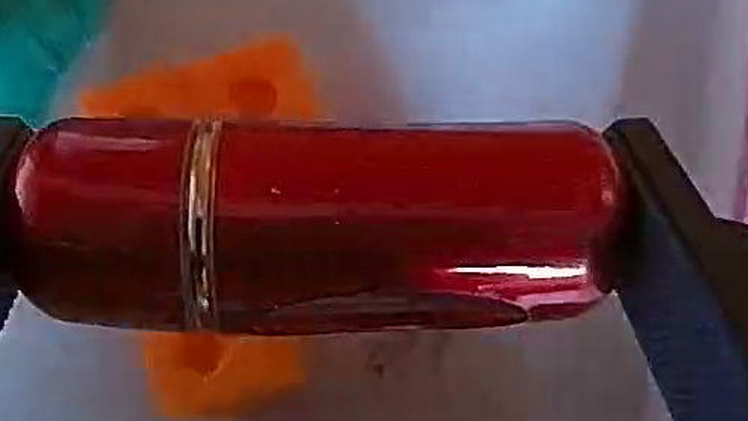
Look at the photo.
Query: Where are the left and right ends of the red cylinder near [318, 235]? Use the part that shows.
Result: [12, 222] and [624, 221]
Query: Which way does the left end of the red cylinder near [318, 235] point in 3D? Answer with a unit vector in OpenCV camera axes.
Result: (-1.00, 0.01, -0.09)
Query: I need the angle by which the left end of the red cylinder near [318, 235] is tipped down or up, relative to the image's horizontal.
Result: 0°
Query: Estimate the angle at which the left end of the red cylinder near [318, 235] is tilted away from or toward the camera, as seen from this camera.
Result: 2° toward the camera
